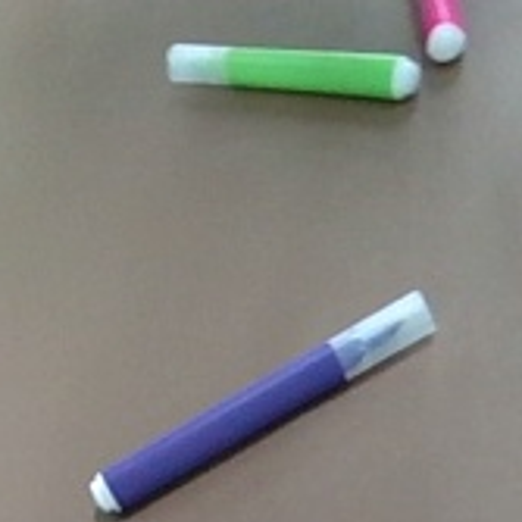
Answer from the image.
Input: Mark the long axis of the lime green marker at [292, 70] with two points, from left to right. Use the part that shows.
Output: [166, 62] and [418, 78]
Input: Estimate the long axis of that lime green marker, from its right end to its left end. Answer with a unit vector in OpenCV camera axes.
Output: x=-0.78, y=-0.14, z=0.61
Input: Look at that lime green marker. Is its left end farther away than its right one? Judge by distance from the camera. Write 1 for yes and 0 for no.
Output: 1
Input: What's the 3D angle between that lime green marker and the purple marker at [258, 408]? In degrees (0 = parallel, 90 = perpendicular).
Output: 60°
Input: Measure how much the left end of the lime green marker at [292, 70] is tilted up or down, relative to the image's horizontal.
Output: 4° up
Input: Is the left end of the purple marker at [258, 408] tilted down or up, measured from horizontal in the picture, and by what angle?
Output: 30° down
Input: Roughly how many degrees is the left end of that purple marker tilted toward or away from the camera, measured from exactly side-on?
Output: 8° toward the camera
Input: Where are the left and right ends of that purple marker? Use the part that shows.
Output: [96, 502] and [428, 309]
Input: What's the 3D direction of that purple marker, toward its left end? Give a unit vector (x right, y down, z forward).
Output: x=-0.86, y=0.47, z=-0.18
